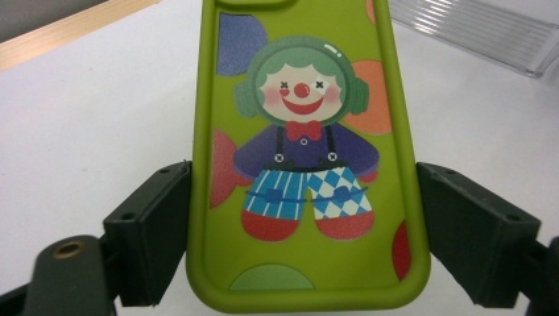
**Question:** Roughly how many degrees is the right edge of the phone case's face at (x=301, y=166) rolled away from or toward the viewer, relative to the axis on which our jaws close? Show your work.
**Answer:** Normal (right, down, forward): [0.00, -0.29, -0.96]
Line between the fingertips: [1.00, 0.00, 0.00]
Result: 0 degrees

